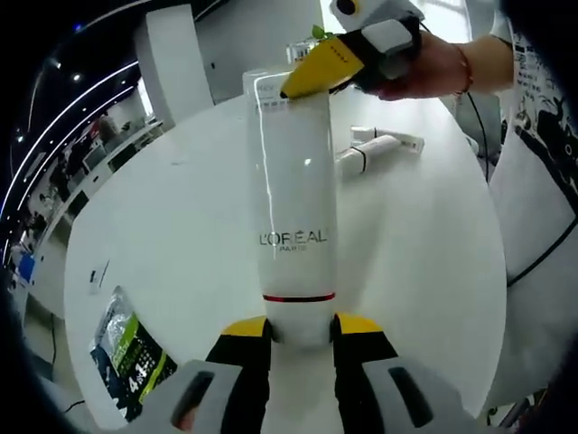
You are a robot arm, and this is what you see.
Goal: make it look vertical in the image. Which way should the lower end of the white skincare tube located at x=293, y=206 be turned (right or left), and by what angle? Turn it left by 6°.
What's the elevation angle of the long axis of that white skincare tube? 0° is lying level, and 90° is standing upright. 47°.
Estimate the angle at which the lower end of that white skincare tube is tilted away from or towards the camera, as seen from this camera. Away by 1°.
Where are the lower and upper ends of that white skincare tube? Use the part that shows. x=307, y=347 and x=279, y=66
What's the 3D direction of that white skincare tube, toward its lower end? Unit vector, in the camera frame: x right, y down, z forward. (0.10, 0.99, 0.06)
